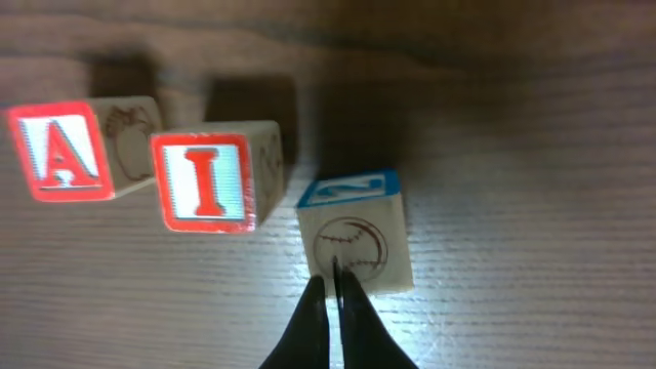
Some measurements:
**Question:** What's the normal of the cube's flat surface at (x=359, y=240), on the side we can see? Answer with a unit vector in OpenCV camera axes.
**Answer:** (-0.06, 0.20, -0.98)

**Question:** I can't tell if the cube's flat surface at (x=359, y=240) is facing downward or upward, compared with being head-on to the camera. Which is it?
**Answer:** downward

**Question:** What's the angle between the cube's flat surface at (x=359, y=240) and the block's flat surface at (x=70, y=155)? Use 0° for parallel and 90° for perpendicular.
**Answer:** 5 deg

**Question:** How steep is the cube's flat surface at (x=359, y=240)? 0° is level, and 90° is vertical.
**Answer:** 6 deg

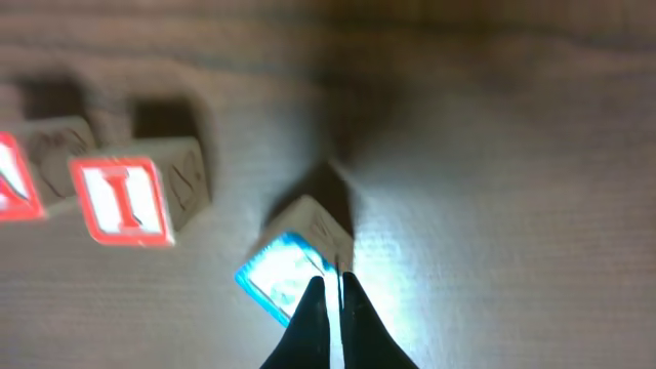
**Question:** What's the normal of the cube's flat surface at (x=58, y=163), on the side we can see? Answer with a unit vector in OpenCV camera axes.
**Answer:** (0.99, -0.08, -0.14)

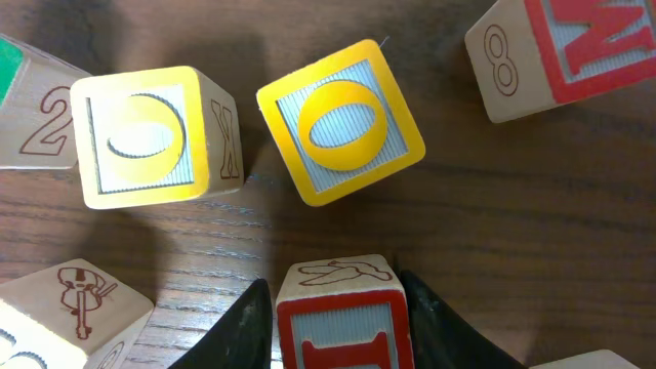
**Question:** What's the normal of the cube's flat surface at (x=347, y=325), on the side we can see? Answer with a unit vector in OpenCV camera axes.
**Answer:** (-0.02, -0.03, -1.00)

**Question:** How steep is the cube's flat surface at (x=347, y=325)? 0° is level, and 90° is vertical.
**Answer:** 3 deg

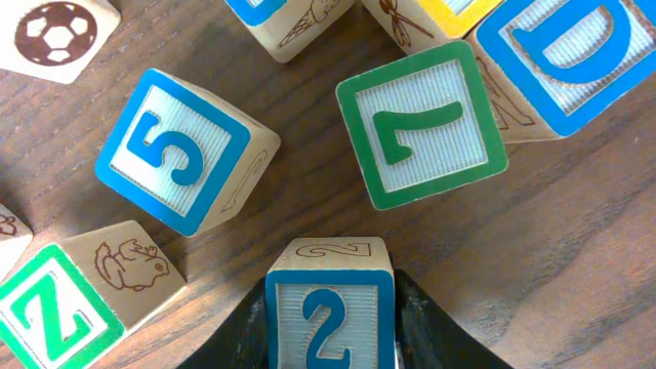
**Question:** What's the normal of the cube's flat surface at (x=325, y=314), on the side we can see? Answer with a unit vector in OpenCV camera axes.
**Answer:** (-0.07, 0.07, -1.00)

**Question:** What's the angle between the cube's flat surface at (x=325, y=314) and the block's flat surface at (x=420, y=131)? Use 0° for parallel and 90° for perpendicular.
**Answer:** 1 deg

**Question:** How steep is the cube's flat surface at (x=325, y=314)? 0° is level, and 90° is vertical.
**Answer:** 0 deg

